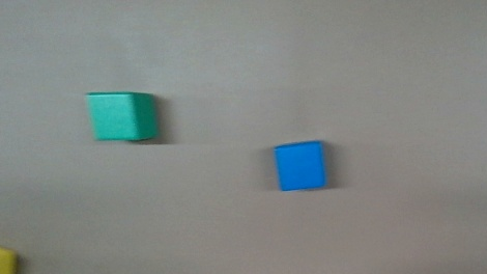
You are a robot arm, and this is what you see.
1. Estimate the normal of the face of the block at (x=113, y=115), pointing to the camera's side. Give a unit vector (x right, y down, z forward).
x=-0.23, y=0.07, z=-0.97
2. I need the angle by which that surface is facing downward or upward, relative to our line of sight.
3° down.
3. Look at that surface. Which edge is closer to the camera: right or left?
Right.
